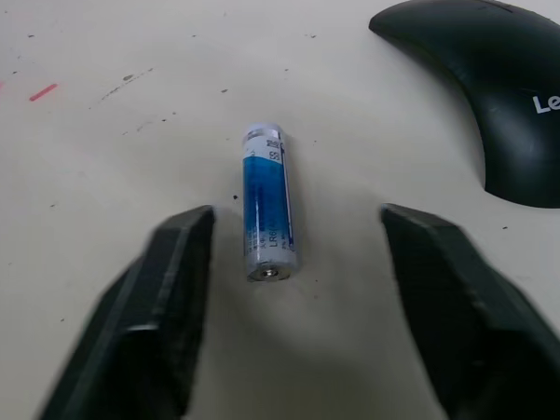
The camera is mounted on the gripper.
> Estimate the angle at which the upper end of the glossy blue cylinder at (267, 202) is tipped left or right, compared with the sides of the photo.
left by 4 degrees
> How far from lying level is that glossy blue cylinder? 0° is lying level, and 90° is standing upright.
2 degrees
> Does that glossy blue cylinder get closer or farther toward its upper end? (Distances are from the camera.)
farther
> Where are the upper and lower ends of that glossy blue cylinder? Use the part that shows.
(262, 124) and (272, 280)
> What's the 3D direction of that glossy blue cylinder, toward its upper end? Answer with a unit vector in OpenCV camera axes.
[-0.07, -0.82, 0.56]
